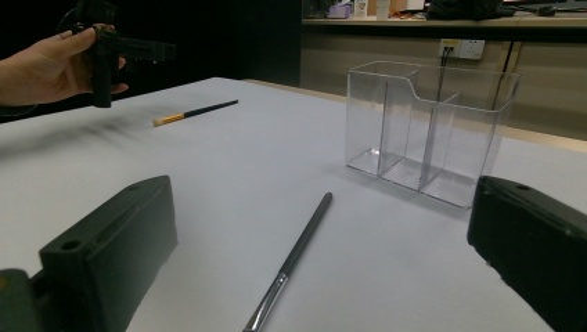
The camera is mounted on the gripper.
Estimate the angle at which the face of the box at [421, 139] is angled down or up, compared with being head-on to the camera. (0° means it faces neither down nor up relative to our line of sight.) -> Down by 20 deg
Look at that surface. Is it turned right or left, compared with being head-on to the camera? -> Left
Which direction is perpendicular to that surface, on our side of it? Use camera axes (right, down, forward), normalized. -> x=-0.70, y=0.37, z=-0.61
